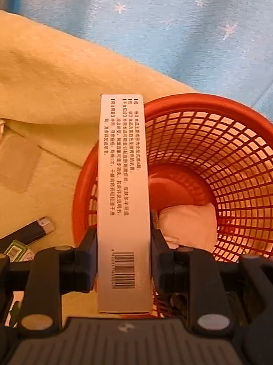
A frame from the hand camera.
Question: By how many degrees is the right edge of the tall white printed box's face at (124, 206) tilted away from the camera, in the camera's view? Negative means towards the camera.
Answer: 0

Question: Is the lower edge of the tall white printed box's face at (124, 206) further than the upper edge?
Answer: no

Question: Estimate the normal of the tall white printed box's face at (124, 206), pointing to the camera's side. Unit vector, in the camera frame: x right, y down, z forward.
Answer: (0.04, -0.30, -0.95)

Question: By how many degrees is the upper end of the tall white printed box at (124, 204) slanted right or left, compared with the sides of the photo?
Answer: 0 degrees

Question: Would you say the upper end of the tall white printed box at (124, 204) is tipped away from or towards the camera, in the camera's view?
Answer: away

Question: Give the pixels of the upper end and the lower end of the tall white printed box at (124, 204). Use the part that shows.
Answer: (125, 93) and (123, 314)

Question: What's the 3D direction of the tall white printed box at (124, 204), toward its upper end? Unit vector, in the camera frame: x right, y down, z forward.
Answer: (-0.01, -0.95, 0.30)

